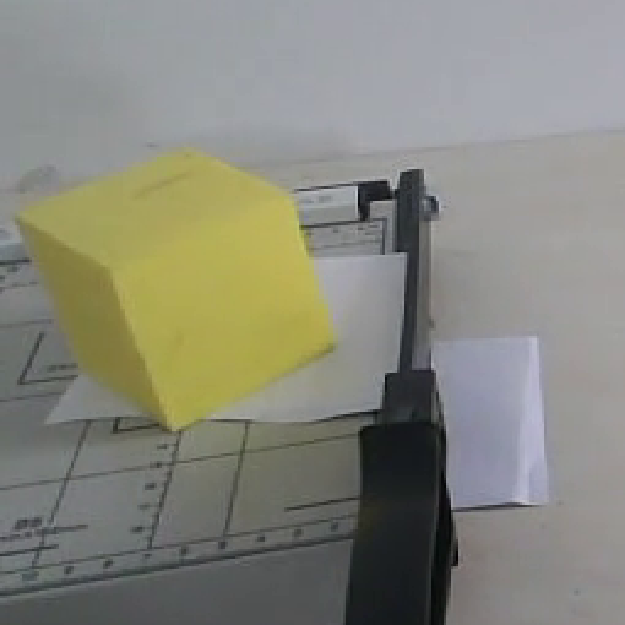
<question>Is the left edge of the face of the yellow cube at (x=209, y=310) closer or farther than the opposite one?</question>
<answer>closer</answer>
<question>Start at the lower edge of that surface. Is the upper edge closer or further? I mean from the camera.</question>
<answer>closer</answer>
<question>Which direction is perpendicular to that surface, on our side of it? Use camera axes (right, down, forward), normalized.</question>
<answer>x=0.59, y=0.27, z=-0.76</answer>
